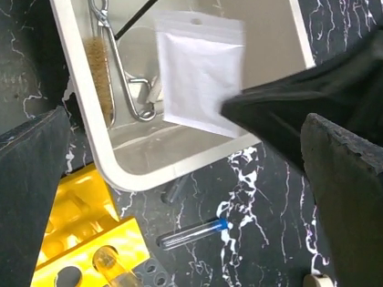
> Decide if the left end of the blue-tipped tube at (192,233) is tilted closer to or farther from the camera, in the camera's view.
Closer to the camera.
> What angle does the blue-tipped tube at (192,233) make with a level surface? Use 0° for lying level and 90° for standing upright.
3 degrees.
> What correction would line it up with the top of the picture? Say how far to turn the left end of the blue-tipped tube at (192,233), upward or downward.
Turn it upward by 18 degrees.
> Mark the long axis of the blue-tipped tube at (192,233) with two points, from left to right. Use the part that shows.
(157,245) and (227,222)
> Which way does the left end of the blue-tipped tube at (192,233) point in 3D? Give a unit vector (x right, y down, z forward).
x=-0.90, y=0.20, z=-0.39
